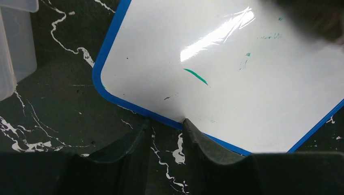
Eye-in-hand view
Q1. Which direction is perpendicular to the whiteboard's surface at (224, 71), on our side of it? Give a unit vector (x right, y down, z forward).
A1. x=0.14, y=0.46, z=-0.88

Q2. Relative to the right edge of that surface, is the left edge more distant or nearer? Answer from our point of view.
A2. Nearer.

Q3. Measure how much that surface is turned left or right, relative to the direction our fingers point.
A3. 8° right.

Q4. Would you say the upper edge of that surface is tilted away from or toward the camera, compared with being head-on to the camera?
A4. Toward.

